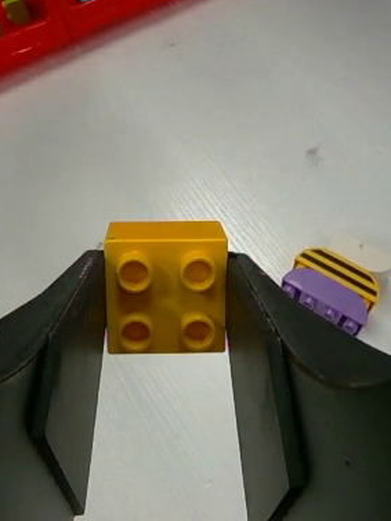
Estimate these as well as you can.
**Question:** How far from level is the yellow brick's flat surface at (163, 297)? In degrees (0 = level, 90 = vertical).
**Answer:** 41 degrees

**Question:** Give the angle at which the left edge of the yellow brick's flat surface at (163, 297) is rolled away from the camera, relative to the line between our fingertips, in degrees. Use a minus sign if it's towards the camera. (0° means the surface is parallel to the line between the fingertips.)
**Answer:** 0

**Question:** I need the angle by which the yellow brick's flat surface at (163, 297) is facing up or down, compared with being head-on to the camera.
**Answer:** 20 degrees down

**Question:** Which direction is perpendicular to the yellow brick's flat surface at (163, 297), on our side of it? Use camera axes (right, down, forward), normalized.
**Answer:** (0.04, 0.28, -0.96)

